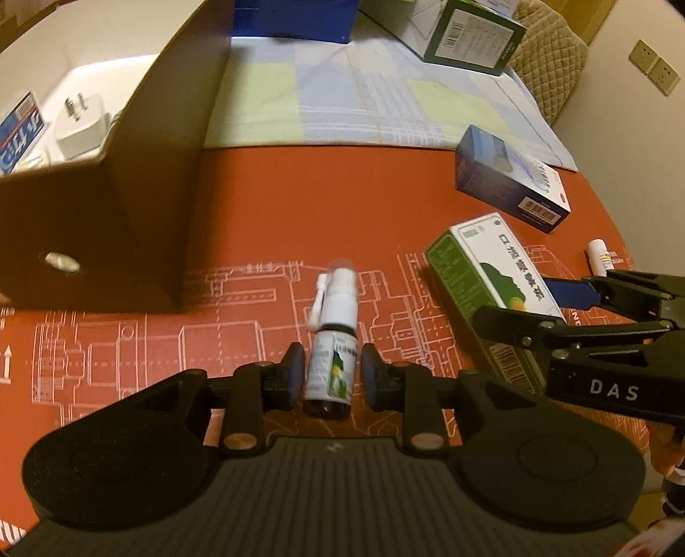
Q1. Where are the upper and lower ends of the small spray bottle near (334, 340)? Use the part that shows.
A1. (340, 261) and (328, 419)

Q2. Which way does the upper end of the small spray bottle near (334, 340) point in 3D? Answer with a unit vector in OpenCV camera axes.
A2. [0.05, -0.74, 0.67]

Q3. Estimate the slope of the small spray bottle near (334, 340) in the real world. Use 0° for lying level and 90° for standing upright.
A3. 14 degrees

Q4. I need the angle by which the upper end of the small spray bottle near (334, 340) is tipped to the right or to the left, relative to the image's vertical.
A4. 4 degrees to the right

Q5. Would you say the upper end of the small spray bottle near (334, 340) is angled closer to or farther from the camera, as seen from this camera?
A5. farther from the camera

